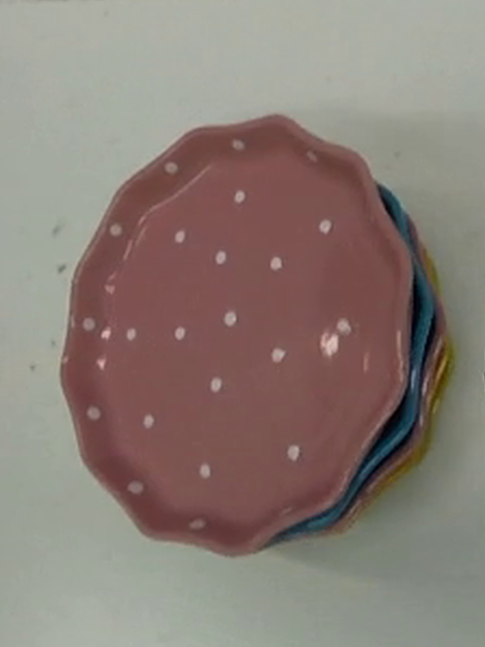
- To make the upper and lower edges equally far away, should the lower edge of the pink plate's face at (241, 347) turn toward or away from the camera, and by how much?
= turn it 8 degrees away from the camera
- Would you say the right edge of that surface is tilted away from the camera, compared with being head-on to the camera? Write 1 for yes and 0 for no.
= 0
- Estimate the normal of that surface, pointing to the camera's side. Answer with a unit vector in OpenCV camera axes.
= x=-0.56, y=-0.14, z=-0.82
